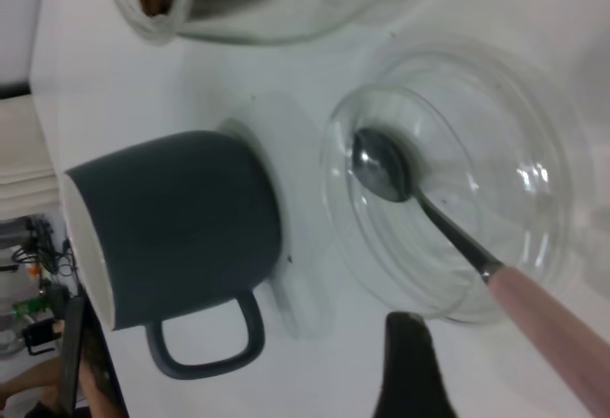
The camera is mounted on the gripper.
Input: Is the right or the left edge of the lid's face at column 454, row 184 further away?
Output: left
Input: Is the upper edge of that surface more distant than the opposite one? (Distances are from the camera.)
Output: no
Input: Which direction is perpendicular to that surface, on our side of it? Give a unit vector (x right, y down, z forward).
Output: (-0.81, 0.27, -0.52)
